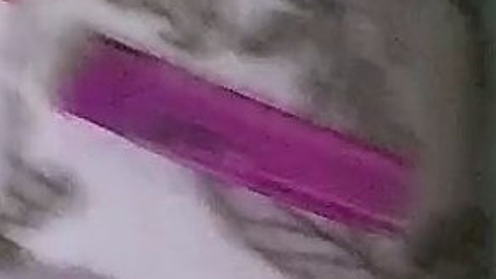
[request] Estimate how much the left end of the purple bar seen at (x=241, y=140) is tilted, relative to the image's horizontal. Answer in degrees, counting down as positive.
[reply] -23
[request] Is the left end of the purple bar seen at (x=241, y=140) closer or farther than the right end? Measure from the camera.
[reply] closer
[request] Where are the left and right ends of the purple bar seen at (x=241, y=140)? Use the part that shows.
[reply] (x=69, y=62) and (x=415, y=210)
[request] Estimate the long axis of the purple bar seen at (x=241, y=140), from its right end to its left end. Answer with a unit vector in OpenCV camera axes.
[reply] (-0.89, -0.41, -0.19)
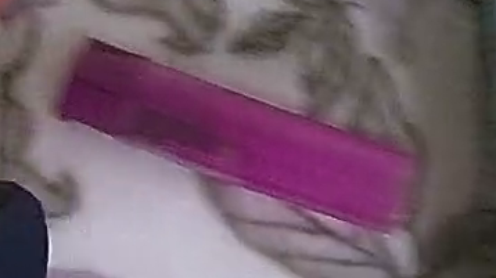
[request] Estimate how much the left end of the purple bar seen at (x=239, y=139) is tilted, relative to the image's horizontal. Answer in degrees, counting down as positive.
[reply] -21
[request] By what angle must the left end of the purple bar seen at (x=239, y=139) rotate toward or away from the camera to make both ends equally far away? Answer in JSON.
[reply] {"turn": "toward", "degrees": 3}
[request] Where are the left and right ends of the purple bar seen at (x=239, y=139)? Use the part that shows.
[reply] (x=70, y=71) and (x=412, y=201)
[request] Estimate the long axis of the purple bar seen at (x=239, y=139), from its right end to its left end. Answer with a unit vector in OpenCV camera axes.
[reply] (-0.94, -0.35, 0.04)
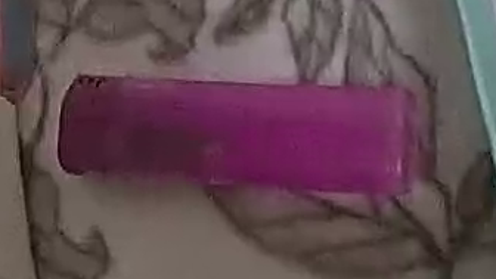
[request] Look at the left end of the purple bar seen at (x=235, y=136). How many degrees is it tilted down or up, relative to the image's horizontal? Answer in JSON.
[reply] {"direction": "up", "degrees": 3}
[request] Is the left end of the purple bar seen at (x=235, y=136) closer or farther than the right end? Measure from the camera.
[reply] farther
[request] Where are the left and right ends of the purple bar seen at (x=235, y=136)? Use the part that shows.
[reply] (x=58, y=125) and (x=415, y=144)
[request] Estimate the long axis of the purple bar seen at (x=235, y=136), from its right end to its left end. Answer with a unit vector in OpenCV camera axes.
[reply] (-0.89, -0.03, 0.45)
